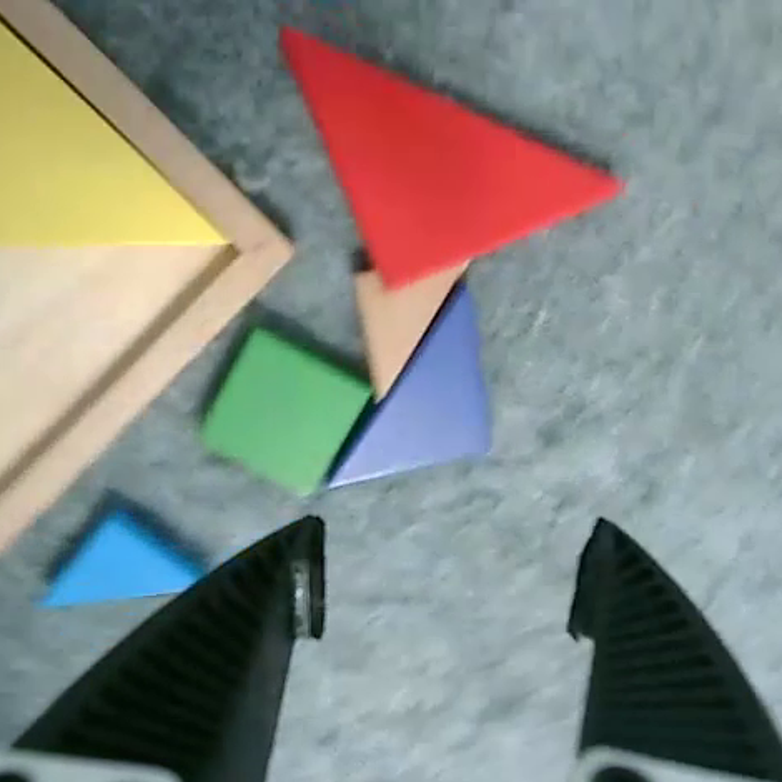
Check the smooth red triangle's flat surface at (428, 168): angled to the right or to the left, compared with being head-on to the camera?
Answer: right
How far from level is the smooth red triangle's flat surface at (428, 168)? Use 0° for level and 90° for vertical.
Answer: 12°
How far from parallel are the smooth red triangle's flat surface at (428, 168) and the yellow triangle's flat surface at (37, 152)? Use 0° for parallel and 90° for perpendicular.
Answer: 11°
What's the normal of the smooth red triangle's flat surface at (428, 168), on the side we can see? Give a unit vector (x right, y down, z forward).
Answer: [0.17, 0.01, -0.99]
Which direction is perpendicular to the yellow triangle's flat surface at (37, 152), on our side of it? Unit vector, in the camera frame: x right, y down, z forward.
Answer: [0.11, 0.19, -0.98]
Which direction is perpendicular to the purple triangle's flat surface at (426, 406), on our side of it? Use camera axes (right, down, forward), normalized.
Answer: [0.14, 0.26, -0.95]
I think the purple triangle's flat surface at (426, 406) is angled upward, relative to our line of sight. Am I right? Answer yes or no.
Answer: no
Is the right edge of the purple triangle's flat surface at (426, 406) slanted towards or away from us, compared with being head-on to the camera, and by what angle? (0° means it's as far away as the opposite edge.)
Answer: away by 11°
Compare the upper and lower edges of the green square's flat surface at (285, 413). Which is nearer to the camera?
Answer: upper
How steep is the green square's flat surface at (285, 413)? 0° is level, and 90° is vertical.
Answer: 1°
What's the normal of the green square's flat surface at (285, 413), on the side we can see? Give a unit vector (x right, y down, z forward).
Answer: [0.10, 0.22, -0.97]
